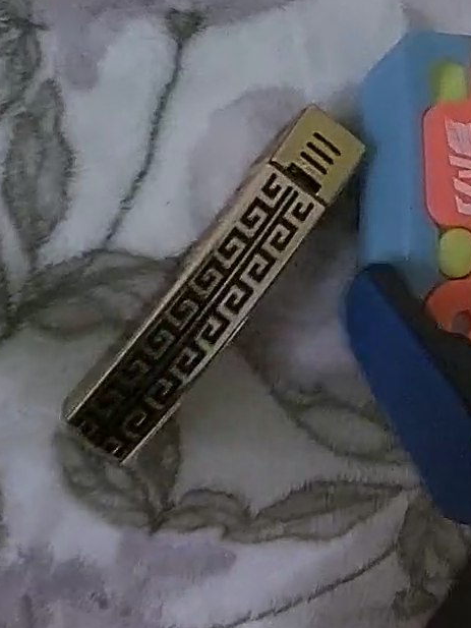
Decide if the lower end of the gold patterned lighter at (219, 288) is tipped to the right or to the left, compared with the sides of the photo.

Left.

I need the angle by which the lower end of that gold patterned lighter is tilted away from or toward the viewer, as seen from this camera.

Toward by 7 degrees.

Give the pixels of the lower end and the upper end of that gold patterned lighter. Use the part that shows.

(91, 450) and (334, 117)

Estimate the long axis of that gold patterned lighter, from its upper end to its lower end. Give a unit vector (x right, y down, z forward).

x=-0.58, y=0.81, z=-0.08

